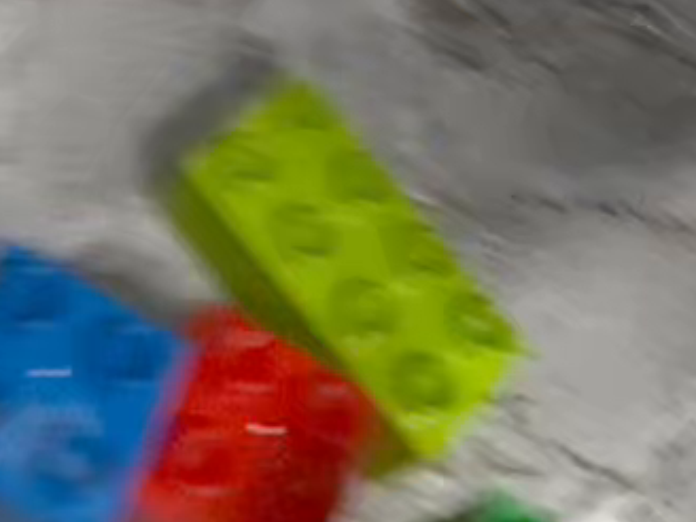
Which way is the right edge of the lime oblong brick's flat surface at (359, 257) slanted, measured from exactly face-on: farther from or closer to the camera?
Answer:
farther
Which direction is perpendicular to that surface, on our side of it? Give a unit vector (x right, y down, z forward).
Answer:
[0.41, -0.34, -0.85]
